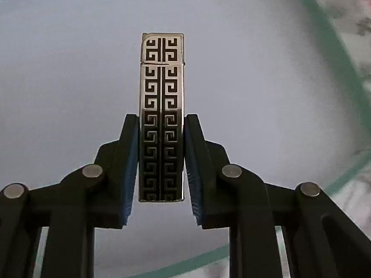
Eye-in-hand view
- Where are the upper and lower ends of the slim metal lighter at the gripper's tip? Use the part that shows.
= (162, 33) and (158, 203)
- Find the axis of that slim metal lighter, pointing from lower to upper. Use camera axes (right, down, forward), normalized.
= [0.01, -1.00, -0.03]
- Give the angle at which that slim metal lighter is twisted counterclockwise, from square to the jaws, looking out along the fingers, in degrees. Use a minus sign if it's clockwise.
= -1
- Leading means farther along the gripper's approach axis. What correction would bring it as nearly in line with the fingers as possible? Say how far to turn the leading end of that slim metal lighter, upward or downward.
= turn it 58° down
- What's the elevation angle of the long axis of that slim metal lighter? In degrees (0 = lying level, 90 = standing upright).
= 5°
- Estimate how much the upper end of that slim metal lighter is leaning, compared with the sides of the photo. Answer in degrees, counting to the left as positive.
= -1
